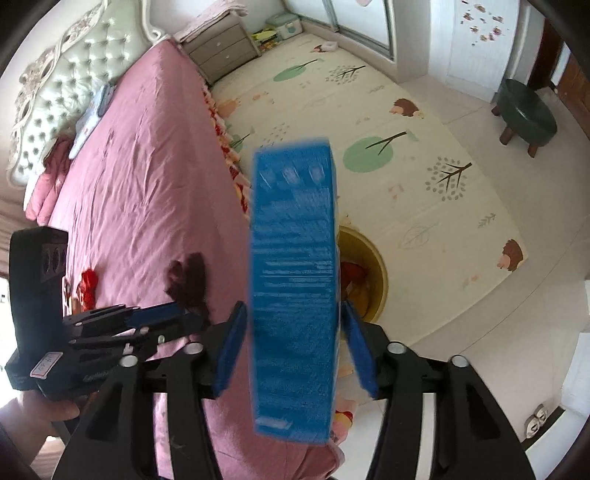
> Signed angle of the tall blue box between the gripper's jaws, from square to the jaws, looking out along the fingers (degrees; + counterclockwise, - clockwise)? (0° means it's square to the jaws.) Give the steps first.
Ends: upper (292, 138); lower (296, 444)
Axis, lower to upper (right, down, forward): (-0.01, -0.99, 0.12)
Fingers: (-0.01, -0.22, 0.98)
Result: 1
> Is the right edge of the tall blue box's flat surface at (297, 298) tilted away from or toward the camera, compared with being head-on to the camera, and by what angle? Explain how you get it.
Normal (right, down, forward): (-0.27, -0.12, -0.96)
Result: toward by 15 degrees
